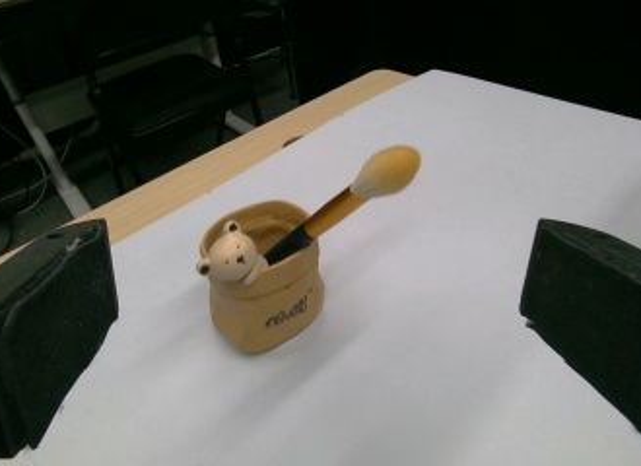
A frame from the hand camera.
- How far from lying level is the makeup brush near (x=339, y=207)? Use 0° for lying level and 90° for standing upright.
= 50°
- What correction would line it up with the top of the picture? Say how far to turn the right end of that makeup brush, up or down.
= turn it down by 37°
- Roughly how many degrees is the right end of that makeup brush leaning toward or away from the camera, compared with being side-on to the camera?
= toward by 46°
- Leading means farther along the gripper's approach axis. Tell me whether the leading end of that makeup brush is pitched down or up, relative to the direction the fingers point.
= down
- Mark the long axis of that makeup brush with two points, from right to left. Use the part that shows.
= (x=415, y=149) and (x=267, y=261)
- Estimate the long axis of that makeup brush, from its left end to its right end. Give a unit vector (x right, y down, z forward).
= x=0.55, y=-0.39, z=-0.74
